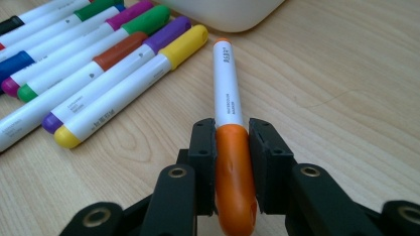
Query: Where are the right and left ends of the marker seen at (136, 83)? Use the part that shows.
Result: (206, 30) and (57, 143)
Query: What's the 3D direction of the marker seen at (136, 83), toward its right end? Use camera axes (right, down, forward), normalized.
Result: (0.66, -0.65, 0.38)
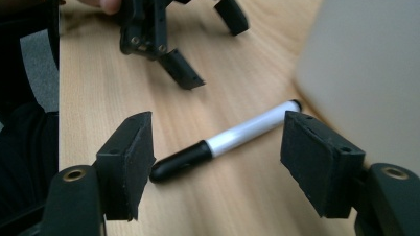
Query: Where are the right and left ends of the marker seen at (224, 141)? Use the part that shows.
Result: (300, 105) and (149, 176)
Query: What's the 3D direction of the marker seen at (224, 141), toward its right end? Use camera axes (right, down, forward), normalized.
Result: (0.87, -0.37, 0.32)
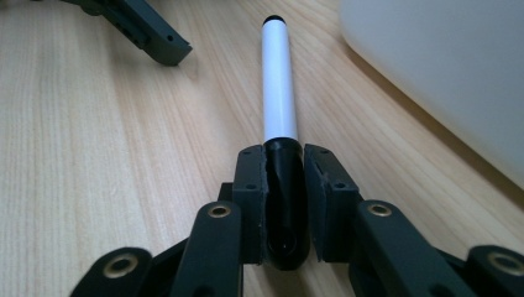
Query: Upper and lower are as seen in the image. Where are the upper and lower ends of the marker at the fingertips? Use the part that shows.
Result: (272, 15) and (291, 269)
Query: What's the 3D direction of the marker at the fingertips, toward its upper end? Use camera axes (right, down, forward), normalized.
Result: (-0.02, -0.85, 0.53)
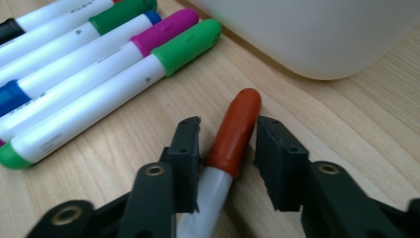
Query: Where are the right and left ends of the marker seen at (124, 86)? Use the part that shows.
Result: (219, 25) and (3, 164)
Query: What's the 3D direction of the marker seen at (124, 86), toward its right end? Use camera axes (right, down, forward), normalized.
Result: (0.75, -0.60, 0.28)
